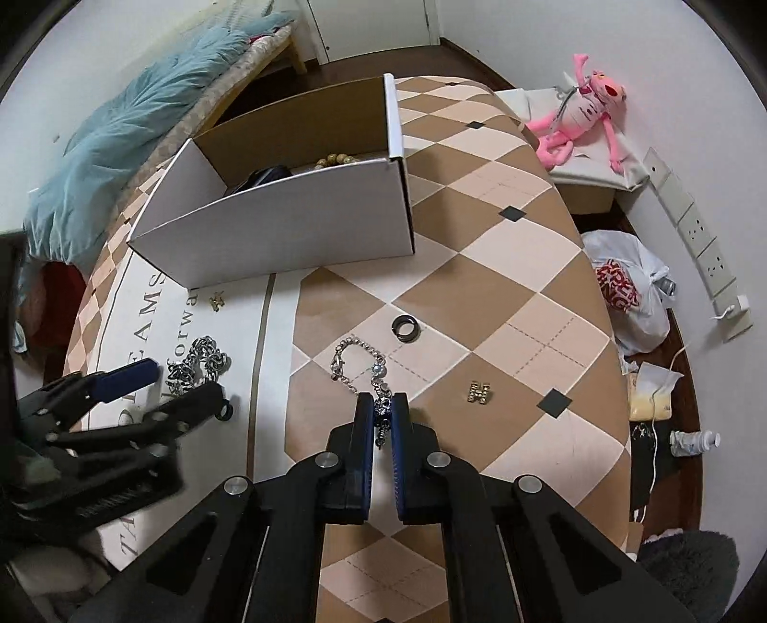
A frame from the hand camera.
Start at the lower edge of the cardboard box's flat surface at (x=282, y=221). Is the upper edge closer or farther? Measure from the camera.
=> Closer
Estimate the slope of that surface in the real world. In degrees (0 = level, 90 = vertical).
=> 89°
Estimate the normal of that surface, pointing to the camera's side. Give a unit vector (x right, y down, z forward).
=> x=0.02, y=0.91, z=-0.41
